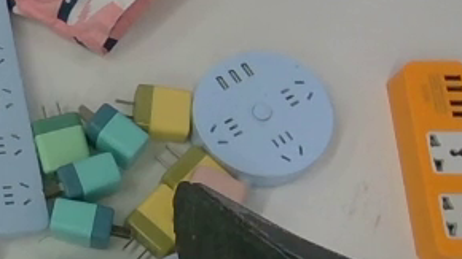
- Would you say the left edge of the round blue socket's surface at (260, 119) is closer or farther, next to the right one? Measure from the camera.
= Closer
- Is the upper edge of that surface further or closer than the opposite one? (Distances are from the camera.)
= Further
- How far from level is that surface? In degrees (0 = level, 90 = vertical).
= 0°
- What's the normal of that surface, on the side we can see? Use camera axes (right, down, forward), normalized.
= x=0.21, y=-0.36, z=-0.91
